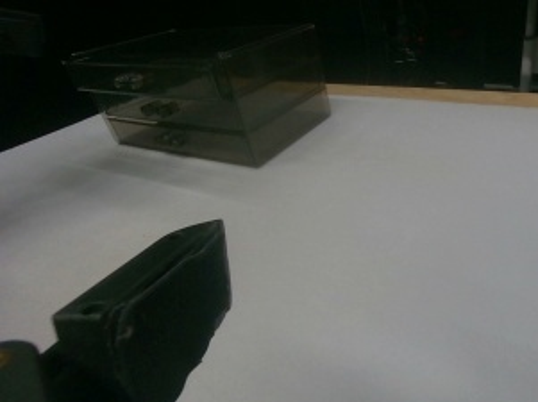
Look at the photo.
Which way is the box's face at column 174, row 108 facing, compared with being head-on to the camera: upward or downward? down
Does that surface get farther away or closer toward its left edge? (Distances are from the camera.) farther away
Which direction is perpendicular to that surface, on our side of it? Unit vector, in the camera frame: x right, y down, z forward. [-0.63, 0.53, -0.57]
